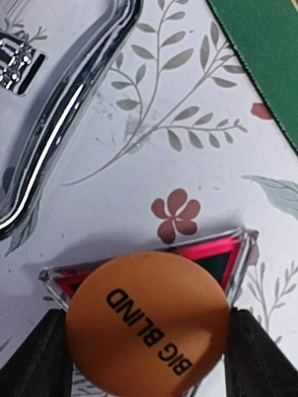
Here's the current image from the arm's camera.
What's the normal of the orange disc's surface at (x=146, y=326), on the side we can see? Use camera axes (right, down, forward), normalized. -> [0.05, -0.12, -0.99]
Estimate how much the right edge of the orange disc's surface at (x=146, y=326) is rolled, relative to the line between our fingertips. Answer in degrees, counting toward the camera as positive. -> -3
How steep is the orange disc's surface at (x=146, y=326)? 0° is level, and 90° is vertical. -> 9 deg
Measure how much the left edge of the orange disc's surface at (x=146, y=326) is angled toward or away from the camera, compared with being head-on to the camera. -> 2 deg toward
